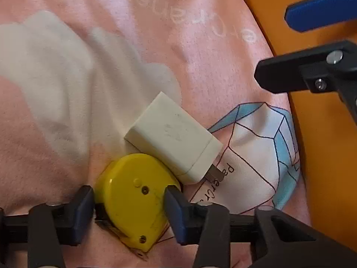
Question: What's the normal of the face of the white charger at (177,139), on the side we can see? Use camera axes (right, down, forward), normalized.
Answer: (0.29, -0.20, -0.94)

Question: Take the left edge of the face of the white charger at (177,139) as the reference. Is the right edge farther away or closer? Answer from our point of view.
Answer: Farther away.

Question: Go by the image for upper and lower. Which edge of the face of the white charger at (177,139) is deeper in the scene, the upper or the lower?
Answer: The upper edge.

